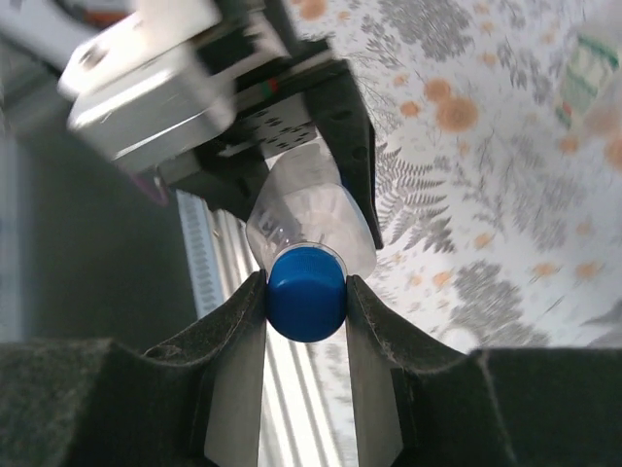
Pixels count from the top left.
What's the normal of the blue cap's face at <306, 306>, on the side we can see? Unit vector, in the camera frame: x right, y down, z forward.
(-0.02, 0.34, -0.94)

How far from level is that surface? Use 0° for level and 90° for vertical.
40 deg

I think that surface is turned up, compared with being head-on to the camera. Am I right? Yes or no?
no

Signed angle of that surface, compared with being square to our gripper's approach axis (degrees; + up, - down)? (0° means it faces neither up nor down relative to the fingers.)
30

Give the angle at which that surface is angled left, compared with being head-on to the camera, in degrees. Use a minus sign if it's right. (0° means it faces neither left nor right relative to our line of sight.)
2

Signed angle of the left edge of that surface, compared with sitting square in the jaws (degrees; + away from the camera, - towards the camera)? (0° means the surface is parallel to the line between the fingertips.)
0

